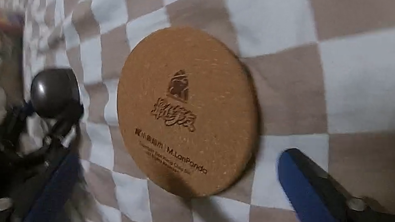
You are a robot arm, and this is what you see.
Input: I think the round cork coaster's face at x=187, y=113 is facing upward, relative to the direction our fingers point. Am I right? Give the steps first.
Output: Normal (right, down, forward): (-0.60, 0.14, -0.79)
Fingers: (-0.07, -0.37, 0.93)
Result: yes
